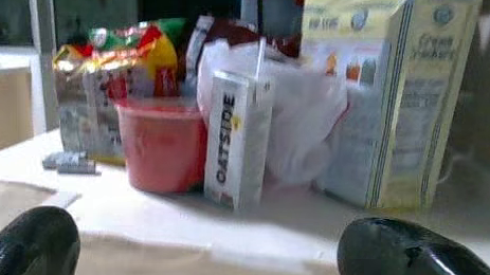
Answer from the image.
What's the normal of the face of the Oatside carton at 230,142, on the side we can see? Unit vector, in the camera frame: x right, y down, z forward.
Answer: (-0.68, 0.15, -0.72)
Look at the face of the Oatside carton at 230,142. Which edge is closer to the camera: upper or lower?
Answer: upper
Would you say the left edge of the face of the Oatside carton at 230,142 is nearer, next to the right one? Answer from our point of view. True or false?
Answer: false
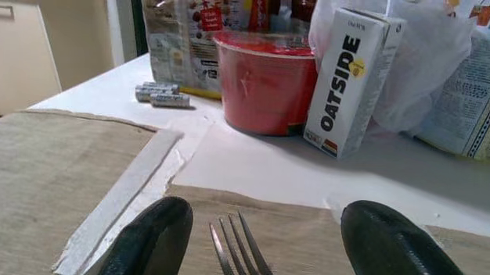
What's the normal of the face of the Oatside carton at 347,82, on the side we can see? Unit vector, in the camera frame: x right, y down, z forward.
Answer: (-0.73, 0.28, -0.62)
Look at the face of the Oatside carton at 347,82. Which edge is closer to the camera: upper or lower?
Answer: upper
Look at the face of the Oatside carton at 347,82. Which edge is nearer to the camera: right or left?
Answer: right
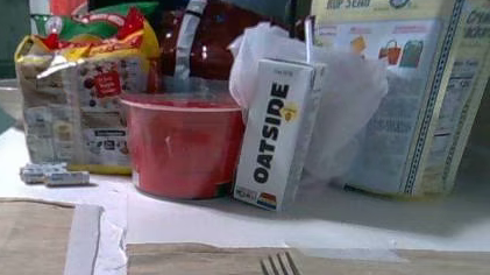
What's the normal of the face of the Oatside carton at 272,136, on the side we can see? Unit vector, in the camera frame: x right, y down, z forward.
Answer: (-0.45, 0.16, -0.88)
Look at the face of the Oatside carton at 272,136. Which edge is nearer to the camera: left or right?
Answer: right
